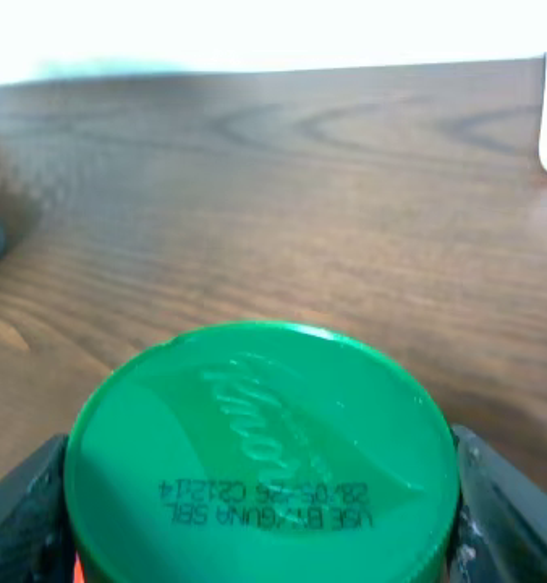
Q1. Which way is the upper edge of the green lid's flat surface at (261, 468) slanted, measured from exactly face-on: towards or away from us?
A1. away

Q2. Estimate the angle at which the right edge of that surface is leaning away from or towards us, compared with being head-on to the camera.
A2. 1° away

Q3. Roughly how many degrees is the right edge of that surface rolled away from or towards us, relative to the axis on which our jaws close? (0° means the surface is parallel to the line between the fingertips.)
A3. 0°

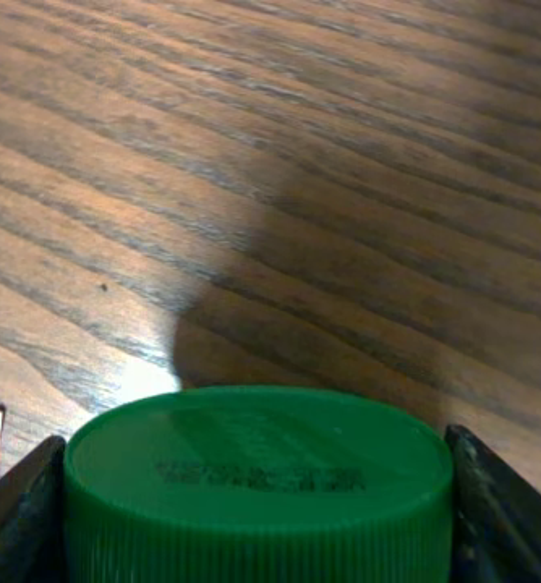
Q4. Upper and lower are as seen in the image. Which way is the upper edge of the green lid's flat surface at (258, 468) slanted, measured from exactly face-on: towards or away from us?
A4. away

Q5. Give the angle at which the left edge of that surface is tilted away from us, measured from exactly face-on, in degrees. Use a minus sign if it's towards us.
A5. -3

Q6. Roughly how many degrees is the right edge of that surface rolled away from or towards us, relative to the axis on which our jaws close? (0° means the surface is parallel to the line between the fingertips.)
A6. 1° away

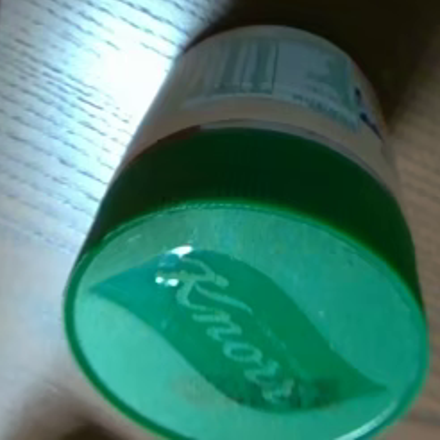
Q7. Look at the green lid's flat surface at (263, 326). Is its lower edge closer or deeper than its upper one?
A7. deeper

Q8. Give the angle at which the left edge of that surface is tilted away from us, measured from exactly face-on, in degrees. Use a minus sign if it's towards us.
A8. 7

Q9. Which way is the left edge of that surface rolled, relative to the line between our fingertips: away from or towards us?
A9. away

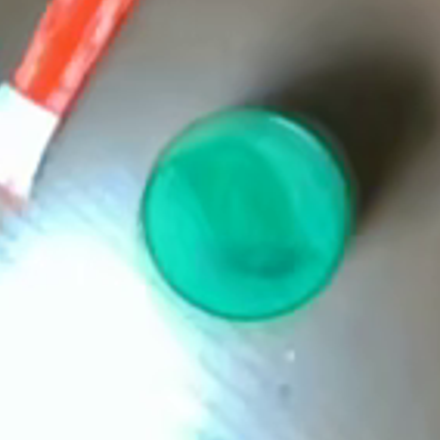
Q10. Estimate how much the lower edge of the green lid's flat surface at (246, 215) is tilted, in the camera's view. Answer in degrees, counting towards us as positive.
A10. -5

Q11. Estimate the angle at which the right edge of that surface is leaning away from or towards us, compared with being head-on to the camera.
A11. 8° towards

